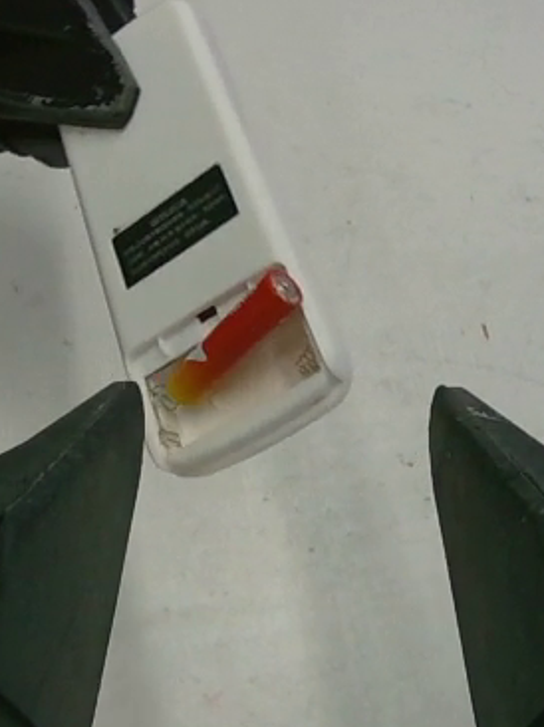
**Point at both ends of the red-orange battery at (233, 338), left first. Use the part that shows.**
(172, 398) and (293, 279)

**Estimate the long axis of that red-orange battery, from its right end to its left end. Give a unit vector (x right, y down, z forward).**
[-0.63, 0.59, 0.50]

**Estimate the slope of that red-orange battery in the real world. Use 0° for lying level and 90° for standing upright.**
49°.

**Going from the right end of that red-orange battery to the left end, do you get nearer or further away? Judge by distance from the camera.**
Further away.

